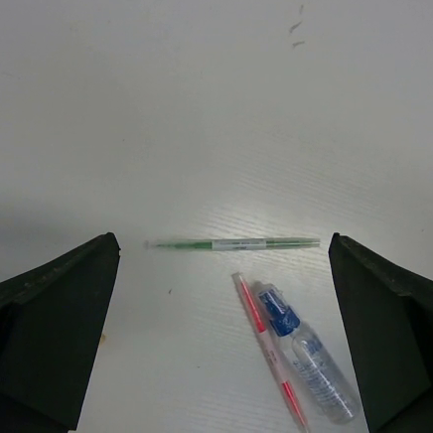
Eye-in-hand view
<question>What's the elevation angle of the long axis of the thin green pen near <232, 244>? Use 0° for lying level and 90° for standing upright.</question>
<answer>1°</answer>
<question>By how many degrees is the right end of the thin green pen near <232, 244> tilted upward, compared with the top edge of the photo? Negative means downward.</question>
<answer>1</answer>
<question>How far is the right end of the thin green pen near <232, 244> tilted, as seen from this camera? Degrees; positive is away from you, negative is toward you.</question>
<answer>12</answer>
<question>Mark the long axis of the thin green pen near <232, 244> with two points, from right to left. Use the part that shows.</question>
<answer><319, 242> and <145, 246></answer>
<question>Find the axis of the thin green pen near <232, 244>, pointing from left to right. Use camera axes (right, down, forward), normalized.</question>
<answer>[0.99, 0.00, 0.16]</answer>
